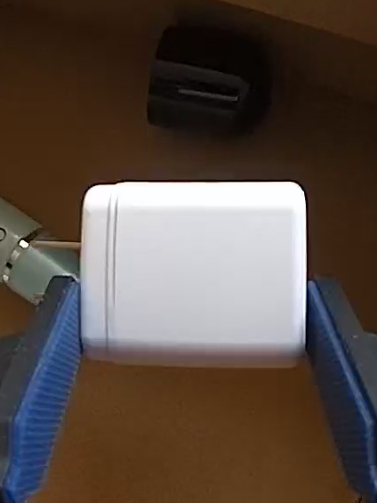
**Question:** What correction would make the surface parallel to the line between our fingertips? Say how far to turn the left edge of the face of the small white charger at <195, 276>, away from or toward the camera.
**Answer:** turn it 5 deg toward the camera

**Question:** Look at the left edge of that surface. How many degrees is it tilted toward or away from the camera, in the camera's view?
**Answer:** 5 deg away from the camera

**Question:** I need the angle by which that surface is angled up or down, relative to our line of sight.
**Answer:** 4 deg up

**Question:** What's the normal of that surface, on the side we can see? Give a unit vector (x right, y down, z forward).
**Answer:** [-0.10, -0.12, -0.99]

